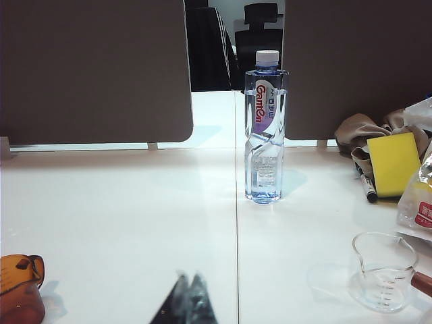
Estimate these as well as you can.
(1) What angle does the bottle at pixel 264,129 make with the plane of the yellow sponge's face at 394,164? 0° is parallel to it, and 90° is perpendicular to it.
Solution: 45 degrees
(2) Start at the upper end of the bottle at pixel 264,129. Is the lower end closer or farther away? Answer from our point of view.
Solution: farther away
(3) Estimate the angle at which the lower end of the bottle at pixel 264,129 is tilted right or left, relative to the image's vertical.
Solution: 0 degrees
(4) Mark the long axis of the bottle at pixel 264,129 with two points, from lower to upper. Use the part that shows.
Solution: 263,203 and 264,50
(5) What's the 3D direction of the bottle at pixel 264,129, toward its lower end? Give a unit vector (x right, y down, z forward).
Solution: [0.06, 0.91, 0.42]
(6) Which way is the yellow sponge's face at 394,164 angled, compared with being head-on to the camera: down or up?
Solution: up
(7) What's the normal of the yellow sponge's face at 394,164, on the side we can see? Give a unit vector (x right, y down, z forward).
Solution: [-0.52, -0.40, -0.76]
